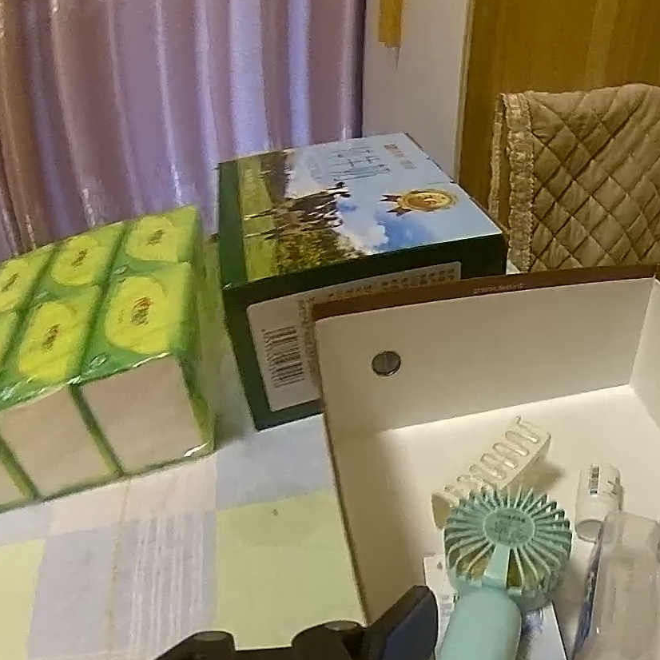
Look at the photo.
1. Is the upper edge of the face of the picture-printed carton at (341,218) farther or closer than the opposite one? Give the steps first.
Normal (right, down, forward): x=-0.12, y=-0.81, z=-0.57
Result: Farther
